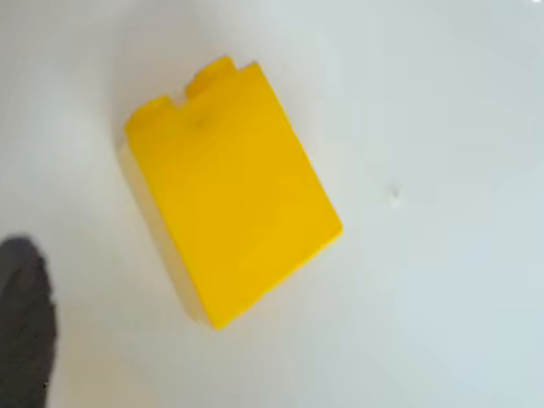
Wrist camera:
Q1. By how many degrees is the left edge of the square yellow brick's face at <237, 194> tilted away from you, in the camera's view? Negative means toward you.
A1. -11

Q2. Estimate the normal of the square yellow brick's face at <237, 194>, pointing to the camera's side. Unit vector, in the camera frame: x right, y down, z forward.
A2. [0.23, -0.05, -0.97]

